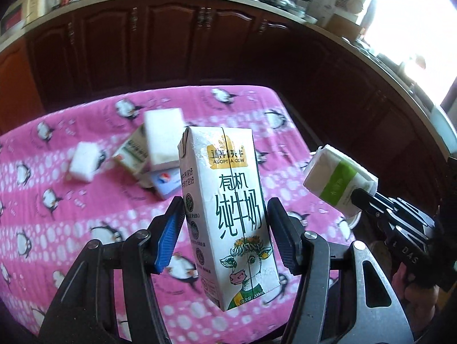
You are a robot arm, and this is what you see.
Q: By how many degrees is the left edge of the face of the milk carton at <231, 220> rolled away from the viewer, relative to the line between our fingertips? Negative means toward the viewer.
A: -22
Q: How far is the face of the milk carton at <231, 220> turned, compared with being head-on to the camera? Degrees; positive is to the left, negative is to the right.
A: -24
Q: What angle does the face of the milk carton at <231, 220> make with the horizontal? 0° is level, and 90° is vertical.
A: 21 degrees
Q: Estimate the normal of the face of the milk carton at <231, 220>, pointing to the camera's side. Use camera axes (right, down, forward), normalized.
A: (0.40, -0.22, -0.89)
